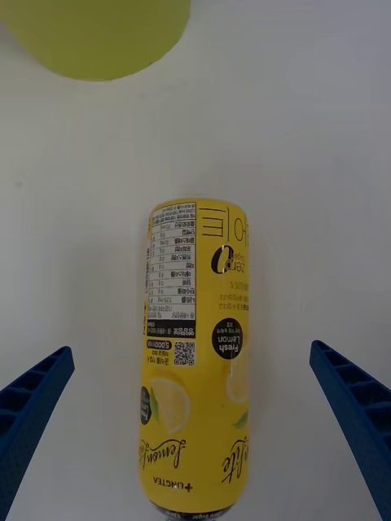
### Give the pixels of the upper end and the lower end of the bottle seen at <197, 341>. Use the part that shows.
<198, 199> and <194, 519>

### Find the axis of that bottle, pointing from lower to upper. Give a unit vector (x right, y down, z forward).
[0.01, -0.99, 0.16]

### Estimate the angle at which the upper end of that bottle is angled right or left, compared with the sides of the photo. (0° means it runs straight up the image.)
right by 1 deg

